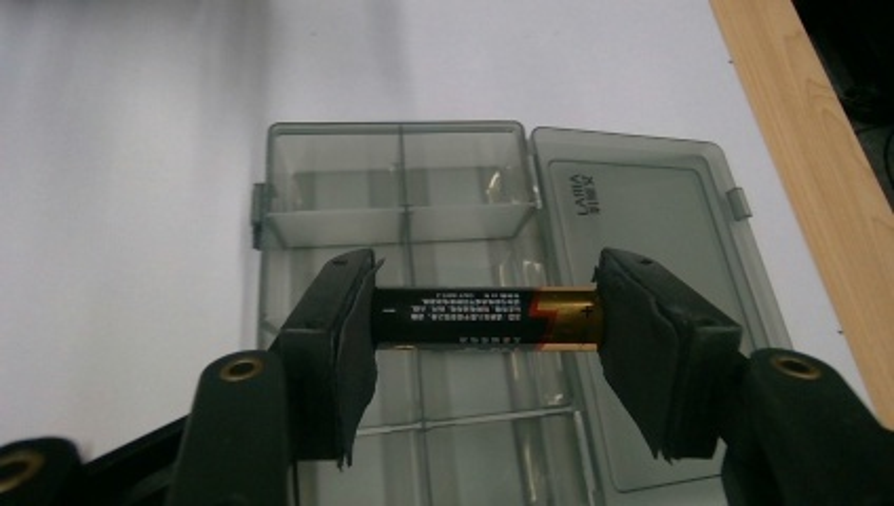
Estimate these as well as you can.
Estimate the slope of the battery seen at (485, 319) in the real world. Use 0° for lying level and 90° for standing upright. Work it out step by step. Ends: left (372, 320); right (602, 318)
Axis, right to left (right, down, forward): x=-1.00, y=0.01, z=0.02
Up: x=0.12, y=-0.35, z=-0.93
Result: 8°
